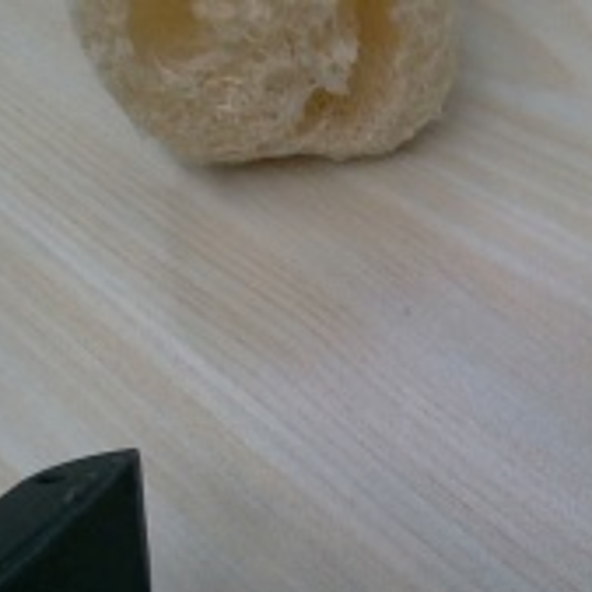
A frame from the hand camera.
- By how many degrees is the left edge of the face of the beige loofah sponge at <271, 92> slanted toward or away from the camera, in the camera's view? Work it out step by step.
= Normal (right, down, forward): x=0.14, y=0.77, z=-0.63
Result: 8 deg toward the camera.
